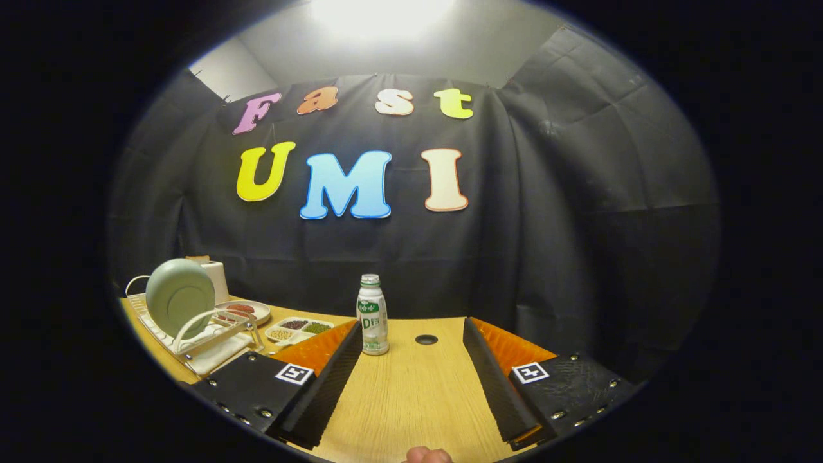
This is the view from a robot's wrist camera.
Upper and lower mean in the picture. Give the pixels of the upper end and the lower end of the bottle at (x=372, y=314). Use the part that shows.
(x=369, y=274) and (x=377, y=354)

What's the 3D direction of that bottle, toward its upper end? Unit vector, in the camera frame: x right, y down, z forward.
x=-0.04, y=-0.99, z=0.11

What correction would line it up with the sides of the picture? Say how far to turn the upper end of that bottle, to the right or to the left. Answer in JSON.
{"turn": "right", "degrees": 6}

